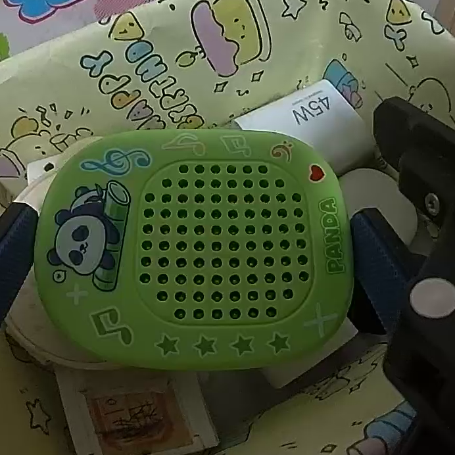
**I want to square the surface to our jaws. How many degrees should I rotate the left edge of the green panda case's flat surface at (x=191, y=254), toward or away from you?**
Turn it 1 degree toward me

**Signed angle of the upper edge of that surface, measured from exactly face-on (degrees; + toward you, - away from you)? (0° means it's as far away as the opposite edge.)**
-14

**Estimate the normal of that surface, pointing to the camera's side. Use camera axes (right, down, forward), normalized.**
[0.08, -0.32, -0.95]

